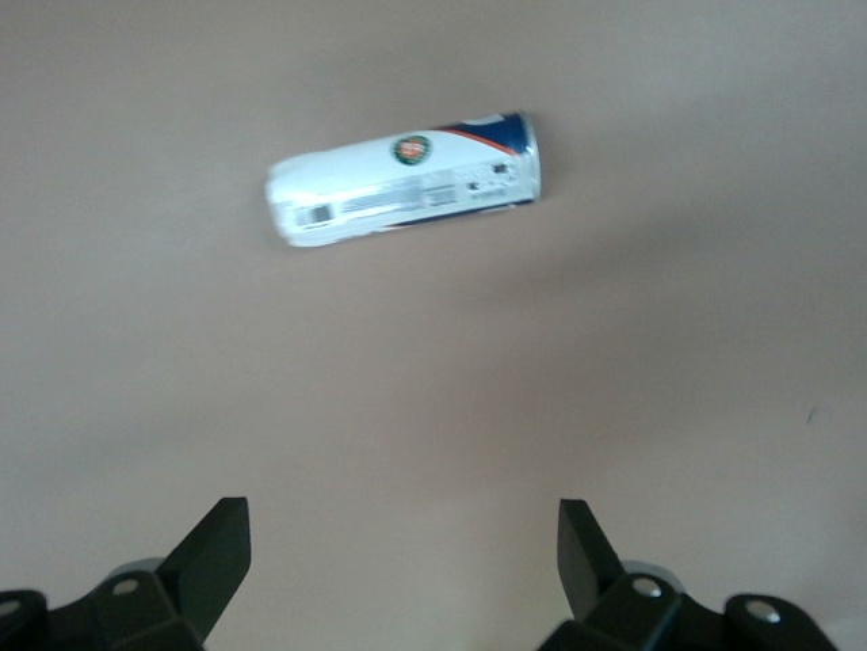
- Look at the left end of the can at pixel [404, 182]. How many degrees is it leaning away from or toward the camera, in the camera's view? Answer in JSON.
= {"direction": "away", "degrees": 4}
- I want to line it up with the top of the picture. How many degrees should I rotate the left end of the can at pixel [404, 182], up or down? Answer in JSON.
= {"turn": "up", "degrees": 12}
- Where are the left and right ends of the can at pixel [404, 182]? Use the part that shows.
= [271, 211] and [538, 153]
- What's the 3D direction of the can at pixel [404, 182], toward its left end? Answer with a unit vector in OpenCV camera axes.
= x=-0.98, y=0.19, z=0.07
